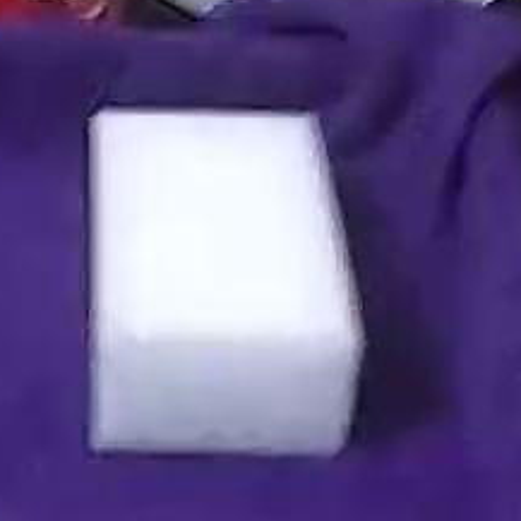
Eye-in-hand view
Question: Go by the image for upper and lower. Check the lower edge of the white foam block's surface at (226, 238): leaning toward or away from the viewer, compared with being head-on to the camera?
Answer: Toward the viewer.

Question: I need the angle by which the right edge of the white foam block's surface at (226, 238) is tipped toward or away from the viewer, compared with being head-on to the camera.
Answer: Away from the viewer by 6 degrees.

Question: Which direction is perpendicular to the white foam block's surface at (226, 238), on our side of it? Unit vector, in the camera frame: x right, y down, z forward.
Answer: [0.09, -0.78, -0.62]

